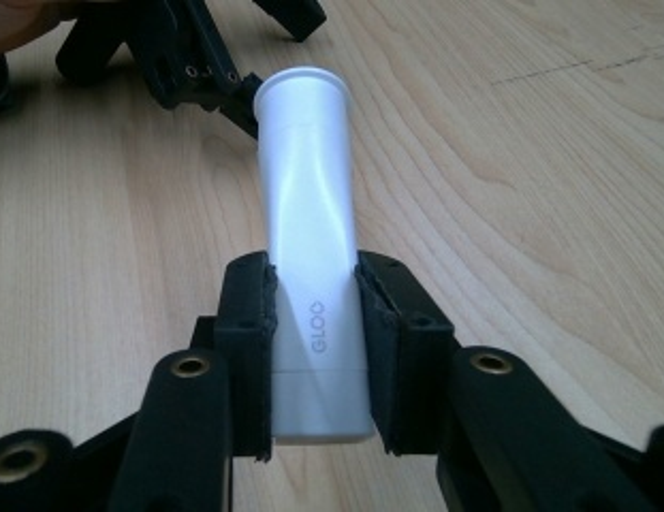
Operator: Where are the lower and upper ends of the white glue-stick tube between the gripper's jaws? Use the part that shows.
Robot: (328, 442) and (299, 68)
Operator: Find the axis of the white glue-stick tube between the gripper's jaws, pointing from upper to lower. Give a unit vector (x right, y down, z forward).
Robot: x=0.08, y=0.97, z=-0.23
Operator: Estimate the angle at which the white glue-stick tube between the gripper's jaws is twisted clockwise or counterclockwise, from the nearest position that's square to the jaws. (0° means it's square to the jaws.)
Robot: counterclockwise by 4 degrees
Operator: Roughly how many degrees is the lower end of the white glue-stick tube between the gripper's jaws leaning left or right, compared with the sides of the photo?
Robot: right by 4 degrees
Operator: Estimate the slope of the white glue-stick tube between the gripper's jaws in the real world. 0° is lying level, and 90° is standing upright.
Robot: 19 degrees
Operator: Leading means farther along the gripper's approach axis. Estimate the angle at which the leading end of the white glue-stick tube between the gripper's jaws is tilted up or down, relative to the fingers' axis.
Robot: up by 58 degrees
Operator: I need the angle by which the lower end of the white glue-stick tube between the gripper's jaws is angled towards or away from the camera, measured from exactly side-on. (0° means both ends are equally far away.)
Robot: towards the camera by 16 degrees
